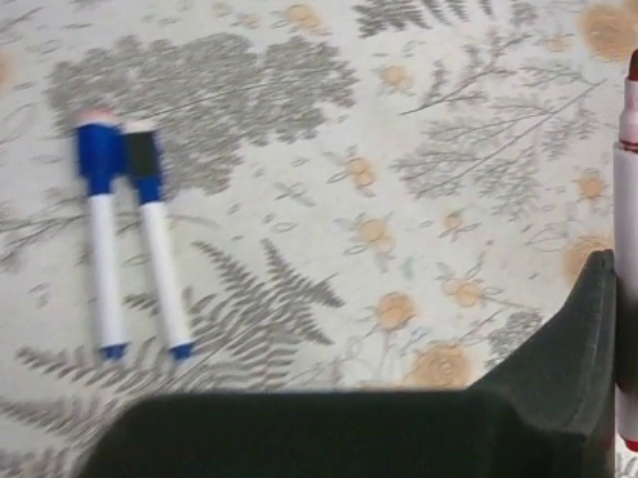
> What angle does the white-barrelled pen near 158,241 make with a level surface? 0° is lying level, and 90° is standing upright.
2°.
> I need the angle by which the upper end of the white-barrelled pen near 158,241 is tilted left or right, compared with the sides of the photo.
Left by 11°.
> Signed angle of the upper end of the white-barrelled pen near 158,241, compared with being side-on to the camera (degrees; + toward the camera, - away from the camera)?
-16
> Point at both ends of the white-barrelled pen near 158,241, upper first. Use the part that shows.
135,122 and 182,359
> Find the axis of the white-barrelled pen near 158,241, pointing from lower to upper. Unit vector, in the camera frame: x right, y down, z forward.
x=-0.22, y=-0.95, z=0.23
